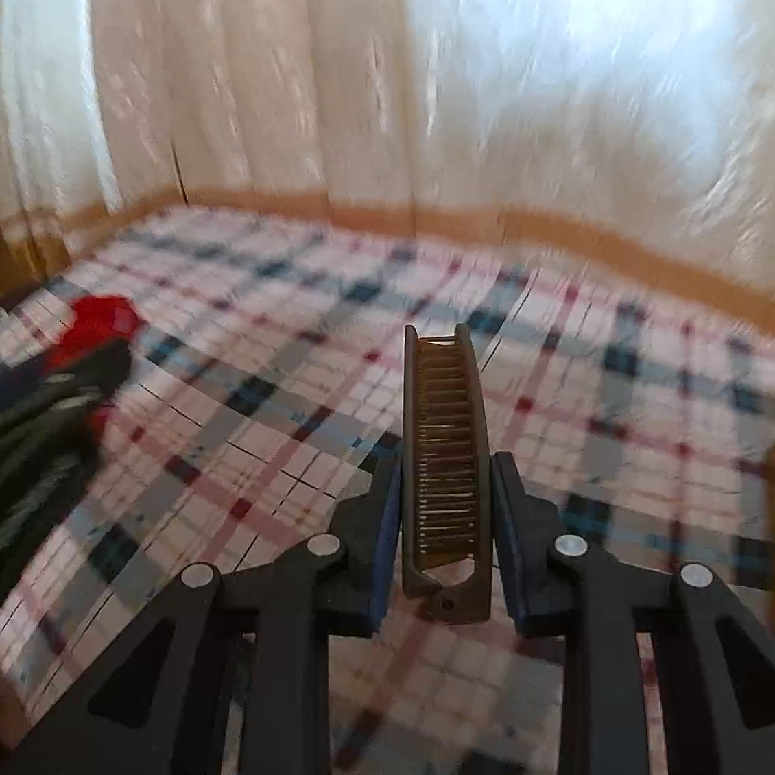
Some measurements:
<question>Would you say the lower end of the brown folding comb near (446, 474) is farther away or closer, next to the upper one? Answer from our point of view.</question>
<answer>closer</answer>
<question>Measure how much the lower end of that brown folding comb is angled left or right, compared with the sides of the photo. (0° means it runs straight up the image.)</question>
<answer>right by 2°</answer>
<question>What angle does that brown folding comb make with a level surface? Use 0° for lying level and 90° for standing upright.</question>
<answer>11°</answer>
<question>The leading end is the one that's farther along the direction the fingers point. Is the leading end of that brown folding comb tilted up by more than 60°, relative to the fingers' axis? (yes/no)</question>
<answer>no</answer>
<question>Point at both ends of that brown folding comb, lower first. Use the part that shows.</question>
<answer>(451, 623) and (441, 323)</answer>
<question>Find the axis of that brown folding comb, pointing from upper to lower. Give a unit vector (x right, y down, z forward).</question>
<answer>(-0.05, 0.83, -0.55)</answer>
